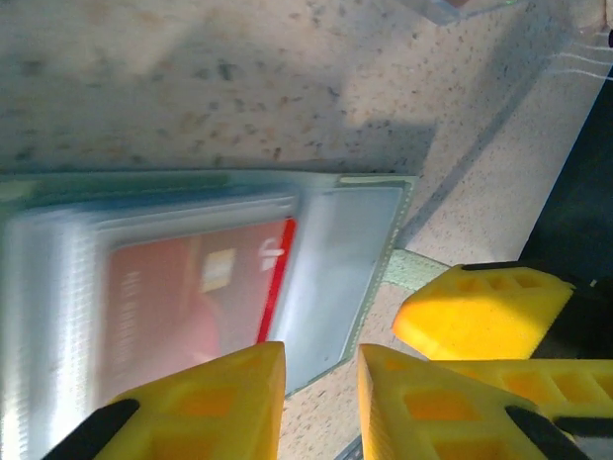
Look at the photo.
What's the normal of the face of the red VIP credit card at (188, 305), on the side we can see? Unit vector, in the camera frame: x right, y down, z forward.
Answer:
x=0.72, y=0.42, z=-0.56
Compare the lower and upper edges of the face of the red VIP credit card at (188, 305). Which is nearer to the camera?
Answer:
the upper edge
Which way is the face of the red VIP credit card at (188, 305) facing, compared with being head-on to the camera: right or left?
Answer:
right
